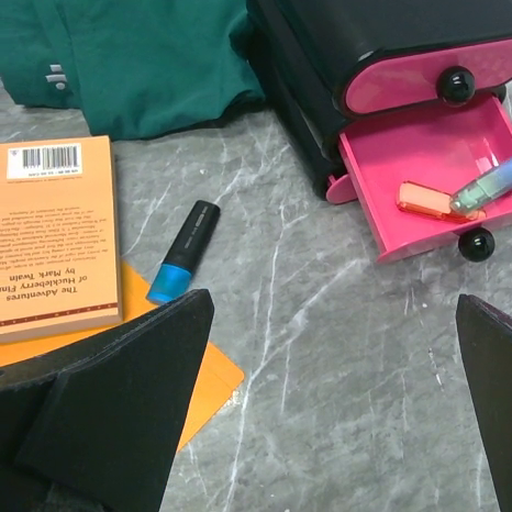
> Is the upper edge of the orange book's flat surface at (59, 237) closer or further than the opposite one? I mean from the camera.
Further
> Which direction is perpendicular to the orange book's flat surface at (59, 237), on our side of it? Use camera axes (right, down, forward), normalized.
(0.01, -0.42, -0.91)
